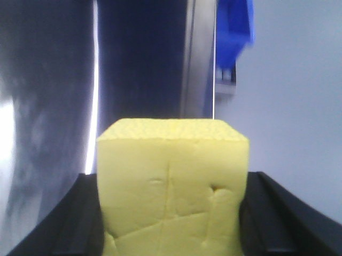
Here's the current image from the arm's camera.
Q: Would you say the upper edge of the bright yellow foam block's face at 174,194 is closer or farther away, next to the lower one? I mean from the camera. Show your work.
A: Normal (right, down, forward): (0.08, 0.21, -0.98)
Result: Closer.
